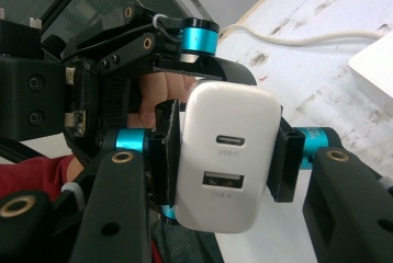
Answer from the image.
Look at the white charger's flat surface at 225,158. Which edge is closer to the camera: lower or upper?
Upper.
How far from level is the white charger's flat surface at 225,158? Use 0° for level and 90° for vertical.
66°.
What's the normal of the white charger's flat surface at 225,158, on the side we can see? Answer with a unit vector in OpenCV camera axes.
(-0.03, 0.18, -0.98)
